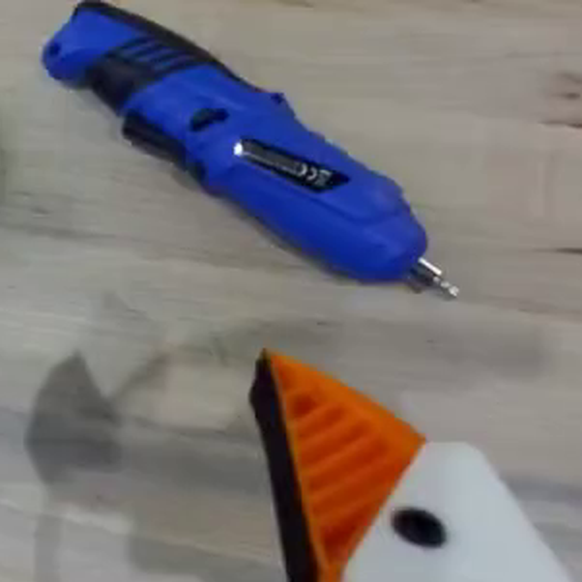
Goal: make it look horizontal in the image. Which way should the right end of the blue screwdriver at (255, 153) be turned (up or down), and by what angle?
Turn it up by 35°
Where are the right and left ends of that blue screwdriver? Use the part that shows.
(457, 294) and (62, 17)
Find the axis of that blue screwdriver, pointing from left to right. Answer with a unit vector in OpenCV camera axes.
x=0.79, y=0.62, z=0.00
